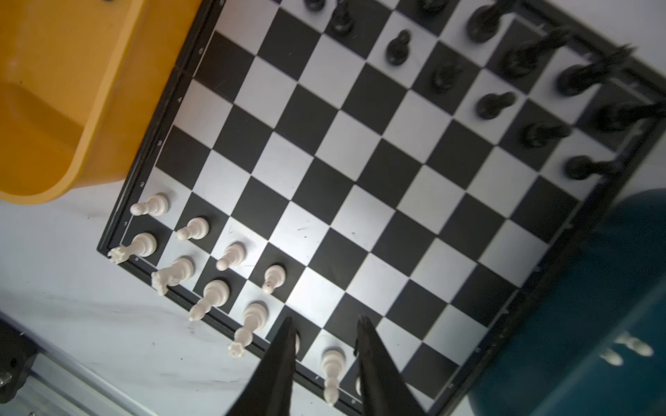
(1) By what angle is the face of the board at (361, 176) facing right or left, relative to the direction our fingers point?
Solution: 5° left
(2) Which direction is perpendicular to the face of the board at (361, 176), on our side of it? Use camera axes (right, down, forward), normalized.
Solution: (-0.04, 0.16, -0.99)
